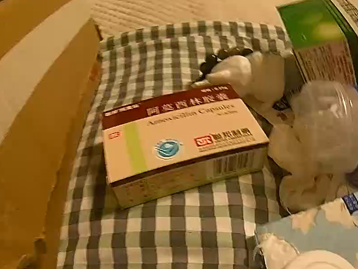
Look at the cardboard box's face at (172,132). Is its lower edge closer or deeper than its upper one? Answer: closer
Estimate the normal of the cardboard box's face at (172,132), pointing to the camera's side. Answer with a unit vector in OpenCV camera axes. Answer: x=-0.10, y=-0.68, z=-0.72
